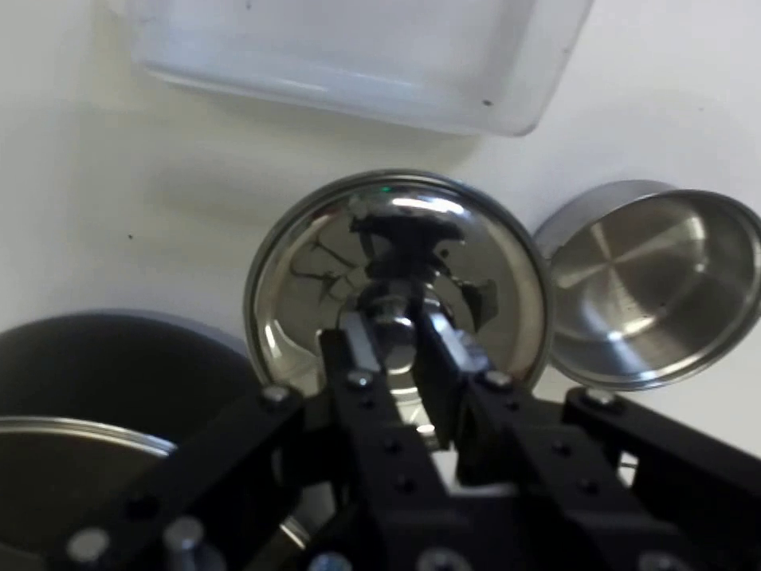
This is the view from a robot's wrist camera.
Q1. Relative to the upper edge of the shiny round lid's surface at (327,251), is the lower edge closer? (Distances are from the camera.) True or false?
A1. false

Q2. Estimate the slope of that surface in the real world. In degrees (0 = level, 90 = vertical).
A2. 8°

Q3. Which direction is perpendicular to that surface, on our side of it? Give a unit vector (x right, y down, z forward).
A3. x=0.04, y=0.33, z=-0.94

